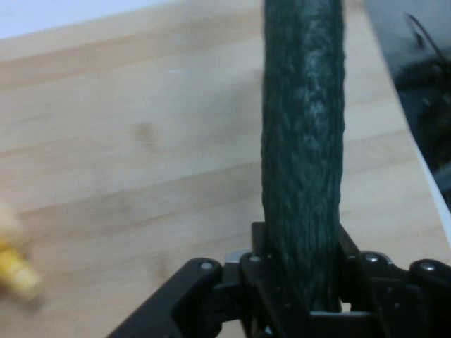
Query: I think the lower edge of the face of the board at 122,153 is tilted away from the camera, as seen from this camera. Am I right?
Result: no
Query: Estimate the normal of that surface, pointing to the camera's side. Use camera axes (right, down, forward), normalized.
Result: (0.00, -0.23, -0.97)
